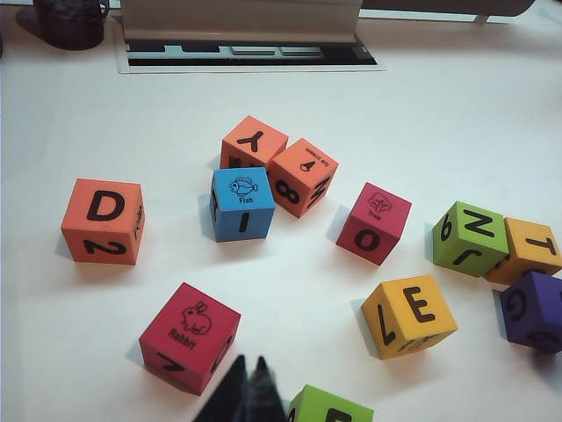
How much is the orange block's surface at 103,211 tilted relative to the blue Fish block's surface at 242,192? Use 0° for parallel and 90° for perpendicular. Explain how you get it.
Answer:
Normal (right, down, forward): (0.20, -0.60, -0.78)
Other normal: (0.18, -0.59, -0.78)
Result: 1 degree
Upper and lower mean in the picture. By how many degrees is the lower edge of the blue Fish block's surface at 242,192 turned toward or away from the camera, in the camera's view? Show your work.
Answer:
Normal (right, down, forward): (0.18, -0.59, -0.78)
Result: Toward the camera by 39 degrees
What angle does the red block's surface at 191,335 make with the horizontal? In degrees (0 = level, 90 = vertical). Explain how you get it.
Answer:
Normal (right, down, forward): (0.20, -0.60, -0.78)
Up: (0.19, -0.60, -0.78)
Result: 1 degree
